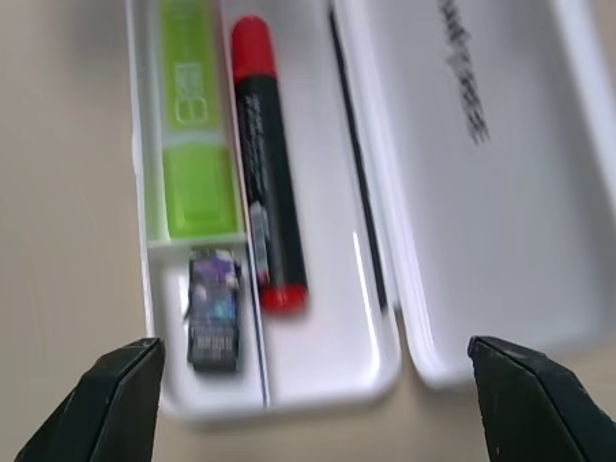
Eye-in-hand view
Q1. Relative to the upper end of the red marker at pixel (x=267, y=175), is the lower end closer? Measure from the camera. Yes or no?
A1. Yes

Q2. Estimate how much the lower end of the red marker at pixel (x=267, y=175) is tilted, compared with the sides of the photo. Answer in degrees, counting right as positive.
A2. 8

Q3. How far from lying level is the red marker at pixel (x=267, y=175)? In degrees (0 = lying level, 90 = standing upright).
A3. 0°

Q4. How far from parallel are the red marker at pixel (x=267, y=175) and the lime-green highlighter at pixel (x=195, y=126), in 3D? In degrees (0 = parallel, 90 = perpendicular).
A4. 1°

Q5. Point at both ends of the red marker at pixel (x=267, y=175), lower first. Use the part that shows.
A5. (x=285, y=313) and (x=245, y=17)

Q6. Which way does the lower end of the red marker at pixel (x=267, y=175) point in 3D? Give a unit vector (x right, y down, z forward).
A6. (0.14, 0.90, -0.40)

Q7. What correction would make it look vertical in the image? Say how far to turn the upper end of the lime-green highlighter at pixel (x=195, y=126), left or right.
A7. Turn it right by 5°

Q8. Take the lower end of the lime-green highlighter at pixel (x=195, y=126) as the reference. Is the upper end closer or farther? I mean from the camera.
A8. Farther

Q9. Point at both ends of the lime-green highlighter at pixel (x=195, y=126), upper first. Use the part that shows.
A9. (x=184, y=0) and (x=204, y=237)

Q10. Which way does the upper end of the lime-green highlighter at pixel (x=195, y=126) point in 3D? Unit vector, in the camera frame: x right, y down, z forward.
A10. (-0.13, -0.91, 0.40)

